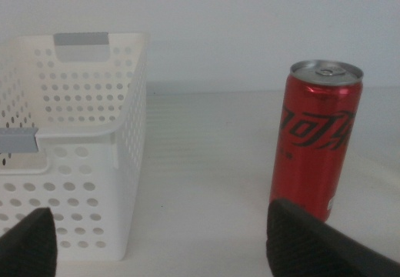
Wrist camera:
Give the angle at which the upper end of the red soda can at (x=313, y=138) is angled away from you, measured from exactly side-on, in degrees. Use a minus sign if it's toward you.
-29
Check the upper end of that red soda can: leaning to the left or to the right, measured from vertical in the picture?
to the right
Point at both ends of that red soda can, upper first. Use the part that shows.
(x=329, y=60) and (x=297, y=213)
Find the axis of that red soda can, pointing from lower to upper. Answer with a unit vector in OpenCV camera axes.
(0.02, -0.87, -0.50)
